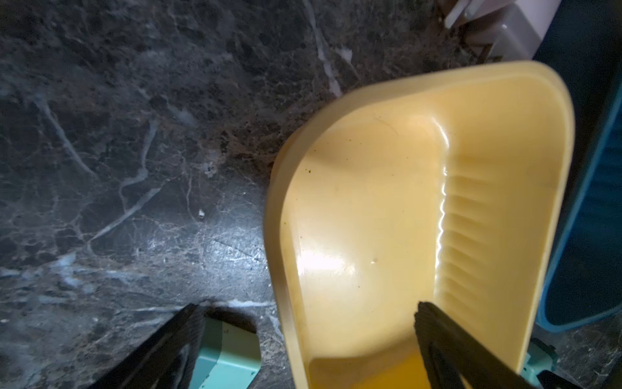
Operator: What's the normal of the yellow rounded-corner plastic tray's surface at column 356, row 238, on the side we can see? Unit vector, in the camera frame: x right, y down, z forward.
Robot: x=0.29, y=0.29, z=-0.91
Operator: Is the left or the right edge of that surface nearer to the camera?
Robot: left
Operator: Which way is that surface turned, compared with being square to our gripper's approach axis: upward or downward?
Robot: up
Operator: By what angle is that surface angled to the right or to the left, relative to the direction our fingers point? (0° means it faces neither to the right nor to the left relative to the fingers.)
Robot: 16° right
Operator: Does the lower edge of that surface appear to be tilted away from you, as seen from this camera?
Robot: yes
